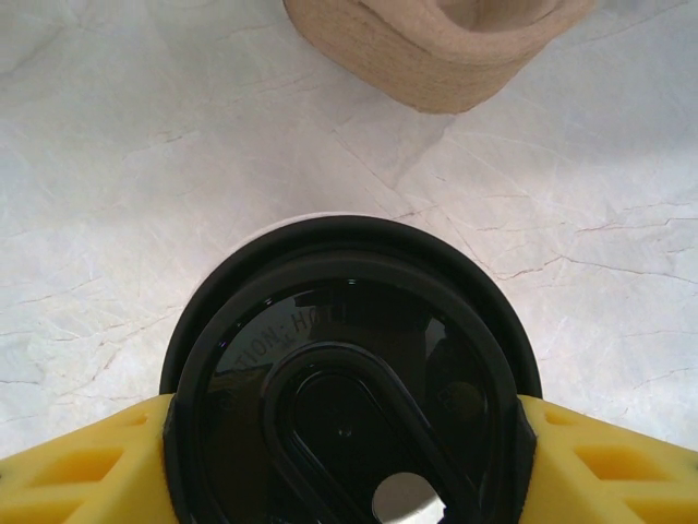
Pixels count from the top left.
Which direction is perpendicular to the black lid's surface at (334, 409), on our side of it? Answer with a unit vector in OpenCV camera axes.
x=0.00, y=0.00, z=-1.00
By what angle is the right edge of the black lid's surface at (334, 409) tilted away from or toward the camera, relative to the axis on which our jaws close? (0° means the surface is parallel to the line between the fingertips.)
Toward by 1°
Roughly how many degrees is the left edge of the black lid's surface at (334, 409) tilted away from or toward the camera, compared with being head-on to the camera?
Away by 2°
